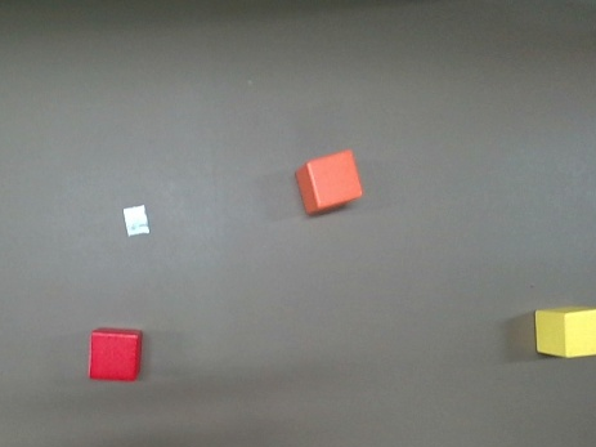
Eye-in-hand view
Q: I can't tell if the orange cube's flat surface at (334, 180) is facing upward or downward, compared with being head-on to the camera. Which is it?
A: Up
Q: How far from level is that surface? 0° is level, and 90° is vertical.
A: 1 degree
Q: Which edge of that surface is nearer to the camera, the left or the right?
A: Left
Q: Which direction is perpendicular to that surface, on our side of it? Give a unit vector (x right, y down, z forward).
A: [0.22, -0.10, -0.97]
